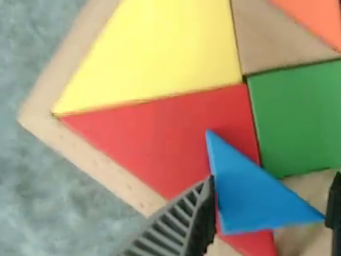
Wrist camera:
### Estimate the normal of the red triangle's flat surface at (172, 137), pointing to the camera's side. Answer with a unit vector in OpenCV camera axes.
[-0.24, 0.10, -0.96]

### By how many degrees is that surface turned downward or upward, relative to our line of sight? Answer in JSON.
{"direction": "down", "degrees": 8}

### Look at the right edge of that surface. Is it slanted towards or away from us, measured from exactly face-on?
Towards.

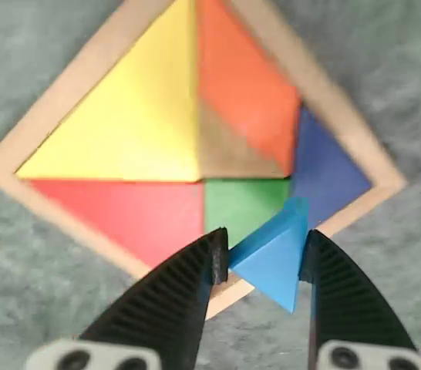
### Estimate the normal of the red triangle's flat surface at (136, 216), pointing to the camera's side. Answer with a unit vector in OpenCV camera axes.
[-0.09, 0.54, -0.84]

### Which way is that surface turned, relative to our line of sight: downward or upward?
Down.

